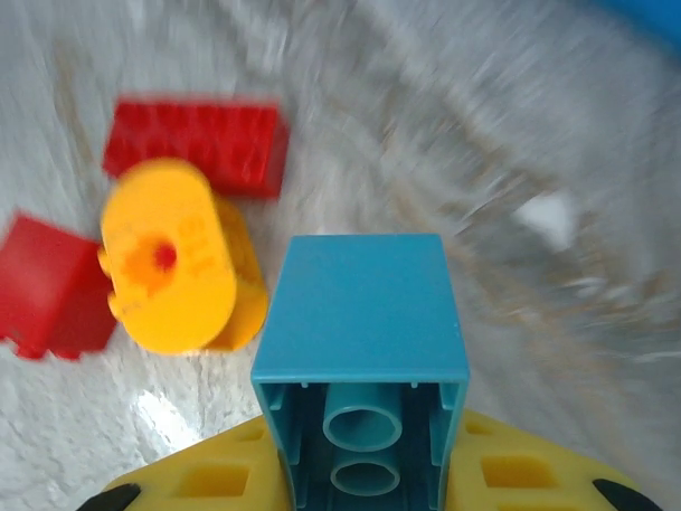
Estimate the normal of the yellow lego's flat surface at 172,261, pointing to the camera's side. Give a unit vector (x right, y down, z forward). x=-0.15, y=-0.25, z=-0.96
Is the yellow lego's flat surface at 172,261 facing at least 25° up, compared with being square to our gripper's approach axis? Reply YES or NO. YES
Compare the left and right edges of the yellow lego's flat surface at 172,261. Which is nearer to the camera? The right edge
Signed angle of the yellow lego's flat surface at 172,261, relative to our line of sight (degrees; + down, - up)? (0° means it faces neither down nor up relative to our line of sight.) -15
